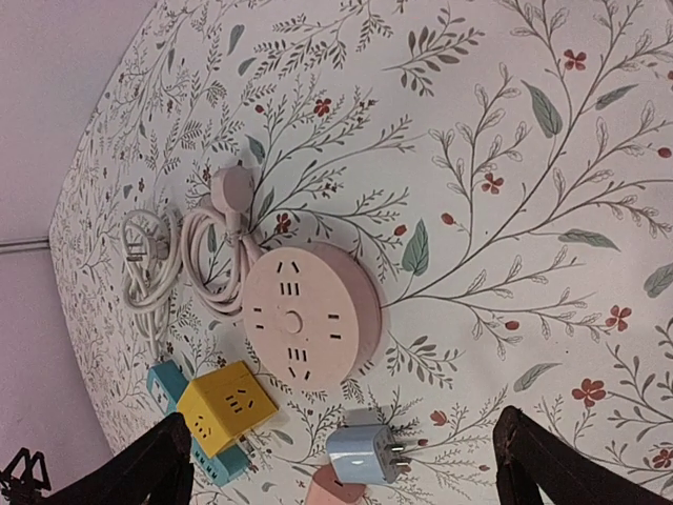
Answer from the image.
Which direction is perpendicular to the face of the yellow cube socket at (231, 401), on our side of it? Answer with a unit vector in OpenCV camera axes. [0.55, -0.69, -0.47]
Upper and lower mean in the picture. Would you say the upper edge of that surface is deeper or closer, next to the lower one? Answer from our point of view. Deeper.
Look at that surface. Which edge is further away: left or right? Right.
